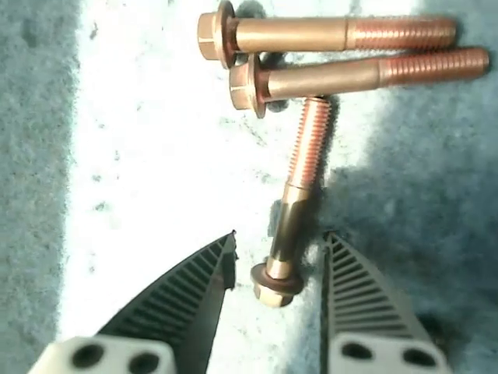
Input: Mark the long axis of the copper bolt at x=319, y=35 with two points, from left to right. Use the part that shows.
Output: x=197, y=37 and x=456, y=32
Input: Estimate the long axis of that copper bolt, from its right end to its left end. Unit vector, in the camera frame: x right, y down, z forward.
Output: [-0.98, -0.05, 0.17]
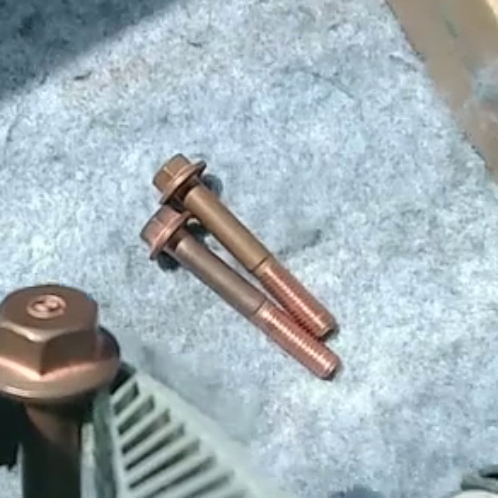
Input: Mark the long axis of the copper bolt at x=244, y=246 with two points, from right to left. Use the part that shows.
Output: x=331, y=332 and x=162, y=166
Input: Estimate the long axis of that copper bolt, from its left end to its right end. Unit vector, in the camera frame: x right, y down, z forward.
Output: [0.70, 0.71, -0.01]
